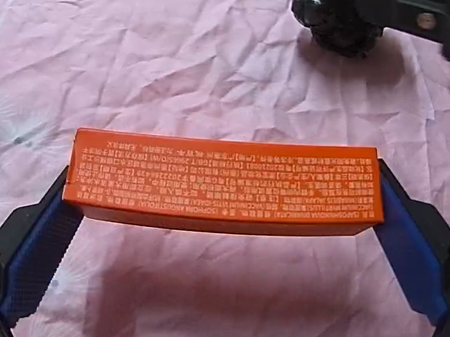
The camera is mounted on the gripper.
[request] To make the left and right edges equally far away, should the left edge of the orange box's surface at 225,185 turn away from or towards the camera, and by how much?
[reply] Turn it 2° away from the camera
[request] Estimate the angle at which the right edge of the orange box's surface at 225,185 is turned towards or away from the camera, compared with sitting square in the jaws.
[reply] 1° away
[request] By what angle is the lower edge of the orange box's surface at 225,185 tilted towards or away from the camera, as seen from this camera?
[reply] 15° towards
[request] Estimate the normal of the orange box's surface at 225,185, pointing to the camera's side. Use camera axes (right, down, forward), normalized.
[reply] x=0.04, y=-0.31, z=-0.95
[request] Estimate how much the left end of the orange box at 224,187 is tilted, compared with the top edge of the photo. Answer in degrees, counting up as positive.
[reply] 3
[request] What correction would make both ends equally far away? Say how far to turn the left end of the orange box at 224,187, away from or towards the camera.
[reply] Turn it 1° away from the camera
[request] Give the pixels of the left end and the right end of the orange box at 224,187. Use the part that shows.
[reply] 65,170 and 383,189
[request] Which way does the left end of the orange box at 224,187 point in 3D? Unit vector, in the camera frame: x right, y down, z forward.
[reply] x=-1.00, y=-0.06, z=-0.02
